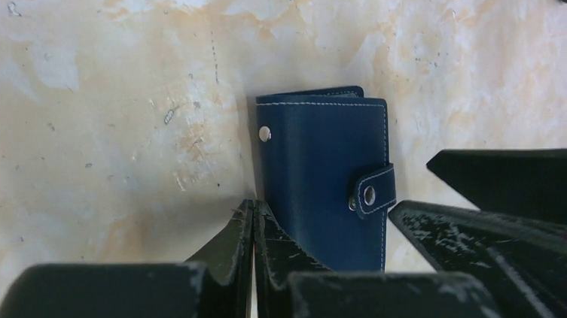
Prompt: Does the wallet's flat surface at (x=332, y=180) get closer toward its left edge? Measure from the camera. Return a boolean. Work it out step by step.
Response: Normal (right, down, forward): (0.58, 0.08, -0.81)
Result: True

